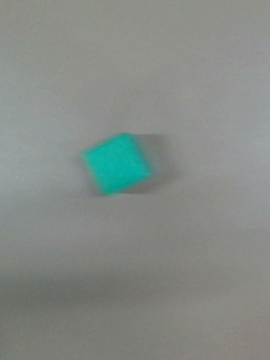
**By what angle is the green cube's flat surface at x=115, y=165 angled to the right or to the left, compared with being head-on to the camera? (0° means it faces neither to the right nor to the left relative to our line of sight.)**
Left by 15 degrees.

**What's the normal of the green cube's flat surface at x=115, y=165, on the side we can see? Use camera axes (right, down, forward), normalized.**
x=-0.23, y=0.08, z=-0.97

